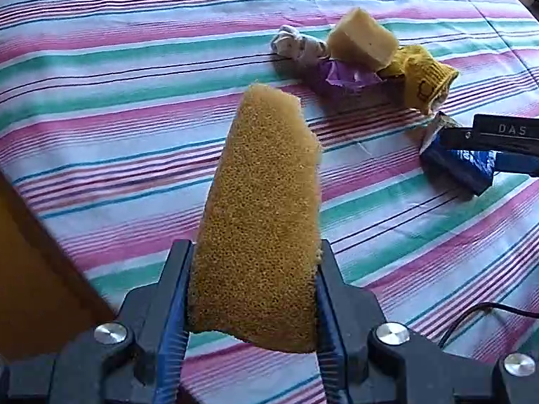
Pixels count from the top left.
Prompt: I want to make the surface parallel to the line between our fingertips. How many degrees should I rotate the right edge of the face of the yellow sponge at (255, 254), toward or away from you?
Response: turn it away from me by 2°

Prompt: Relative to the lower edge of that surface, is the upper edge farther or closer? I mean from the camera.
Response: farther

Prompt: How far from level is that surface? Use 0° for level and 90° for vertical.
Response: 17°

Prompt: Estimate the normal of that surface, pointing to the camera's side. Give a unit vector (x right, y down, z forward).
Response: (0.02, -0.48, -0.88)

